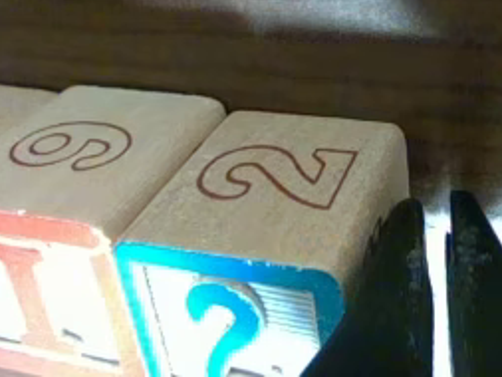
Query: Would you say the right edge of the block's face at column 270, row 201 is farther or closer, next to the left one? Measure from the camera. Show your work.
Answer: Normal (right, down, forward): x=-0.18, y=-0.76, z=-0.62
Result: closer
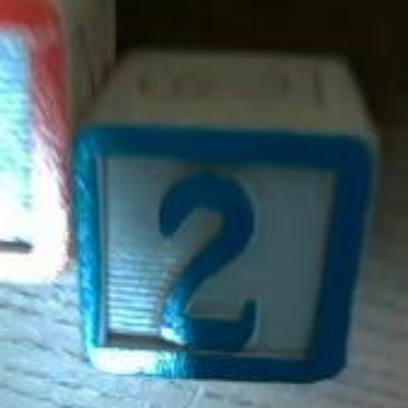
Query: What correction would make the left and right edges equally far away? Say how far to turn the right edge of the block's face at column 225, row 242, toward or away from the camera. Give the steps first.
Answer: Normal (right, down, forward): x=-0.06, y=0.38, z=-0.92
Result: turn it away from the camera by 2 degrees
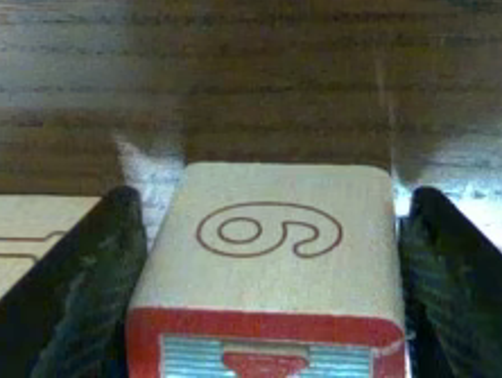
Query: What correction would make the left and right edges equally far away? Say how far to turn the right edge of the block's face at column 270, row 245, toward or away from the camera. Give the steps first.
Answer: Normal (right, down, forward): x=-0.06, y=-0.86, z=-0.51
Result: turn it away from the camera by 5 degrees
